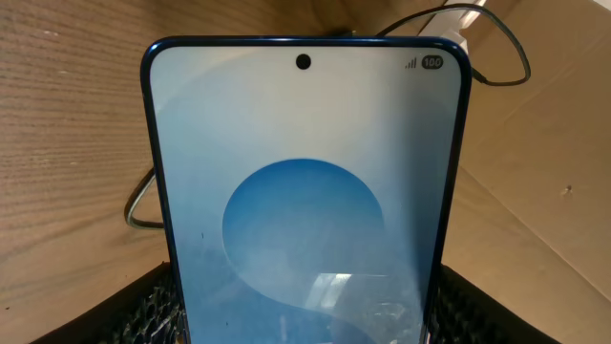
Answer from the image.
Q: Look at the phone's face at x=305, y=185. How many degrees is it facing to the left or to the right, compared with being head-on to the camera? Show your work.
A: Normal (right, down, forward): (-0.03, 0.30, -0.95)
Result: left by 2°
